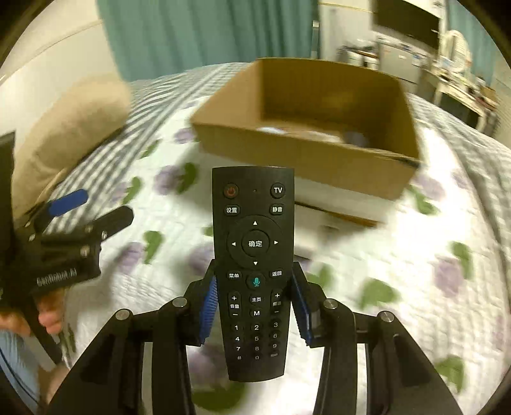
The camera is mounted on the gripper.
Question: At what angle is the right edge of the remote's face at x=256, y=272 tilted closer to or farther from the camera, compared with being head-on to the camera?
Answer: Farther from the camera by 3 deg

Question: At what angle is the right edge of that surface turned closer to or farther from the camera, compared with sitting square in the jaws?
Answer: Farther from the camera by 2 deg

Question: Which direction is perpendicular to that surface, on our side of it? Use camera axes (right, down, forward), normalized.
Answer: [0.05, -0.06, -1.00]

